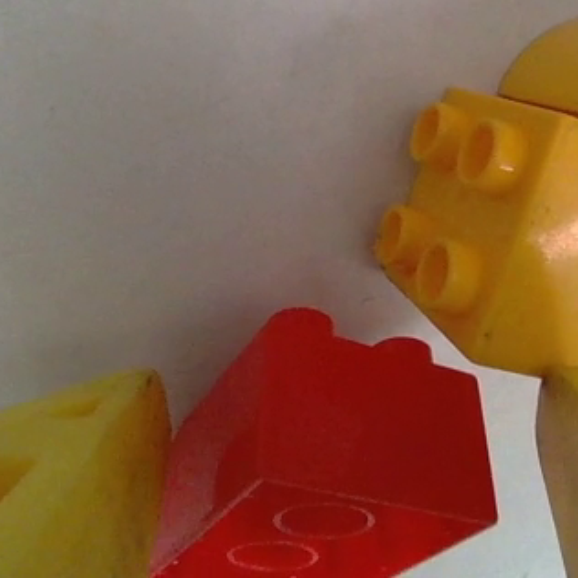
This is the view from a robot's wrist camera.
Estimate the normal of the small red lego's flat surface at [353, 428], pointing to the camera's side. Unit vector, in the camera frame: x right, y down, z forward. (0.25, -0.56, -0.79)
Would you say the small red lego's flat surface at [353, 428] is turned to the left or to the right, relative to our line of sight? to the right
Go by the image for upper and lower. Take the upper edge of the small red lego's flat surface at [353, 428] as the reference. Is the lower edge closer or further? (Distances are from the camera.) closer
